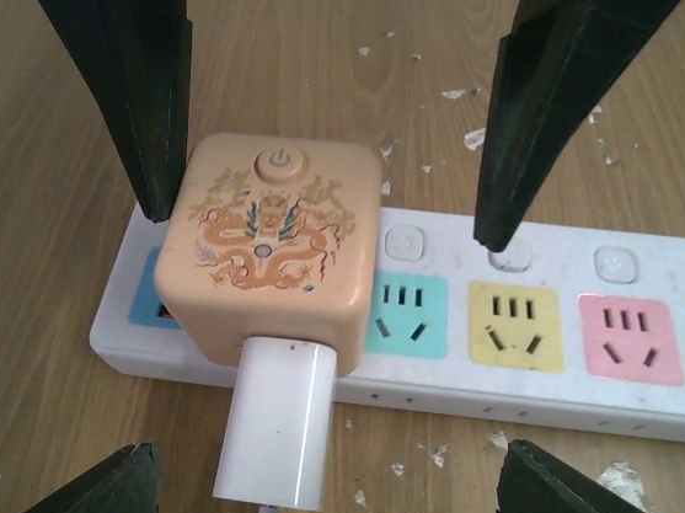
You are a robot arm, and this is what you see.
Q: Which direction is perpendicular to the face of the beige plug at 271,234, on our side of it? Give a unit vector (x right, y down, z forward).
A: (0.01, -0.49, -0.87)
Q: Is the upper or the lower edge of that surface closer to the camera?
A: lower
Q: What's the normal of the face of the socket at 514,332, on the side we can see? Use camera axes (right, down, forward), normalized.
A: (0.03, -0.52, -0.85)
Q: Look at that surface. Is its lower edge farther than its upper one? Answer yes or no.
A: no
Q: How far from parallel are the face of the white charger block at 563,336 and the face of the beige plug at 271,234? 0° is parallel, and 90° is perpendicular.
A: 2 deg
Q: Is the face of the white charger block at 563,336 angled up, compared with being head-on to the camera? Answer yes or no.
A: yes
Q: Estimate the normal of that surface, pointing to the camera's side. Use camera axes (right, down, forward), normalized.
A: (0.03, -0.52, -0.85)
